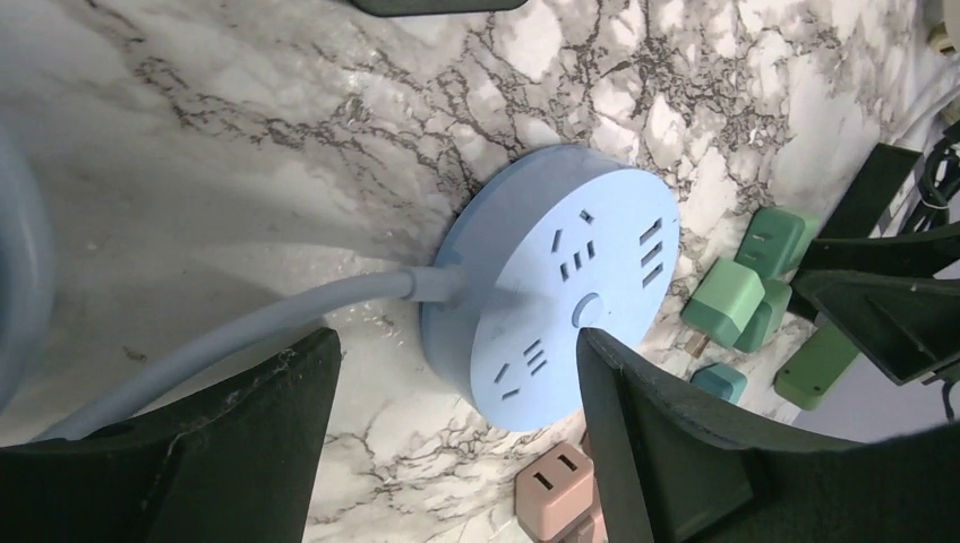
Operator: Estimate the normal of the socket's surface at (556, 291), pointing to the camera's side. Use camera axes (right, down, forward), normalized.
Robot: [0.59, 0.43, -0.68]
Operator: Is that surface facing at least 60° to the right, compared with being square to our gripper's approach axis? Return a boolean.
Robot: False
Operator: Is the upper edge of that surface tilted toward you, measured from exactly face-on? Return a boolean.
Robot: True
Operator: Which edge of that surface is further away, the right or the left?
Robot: Right.
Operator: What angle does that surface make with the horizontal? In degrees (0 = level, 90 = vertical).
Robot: 0°.
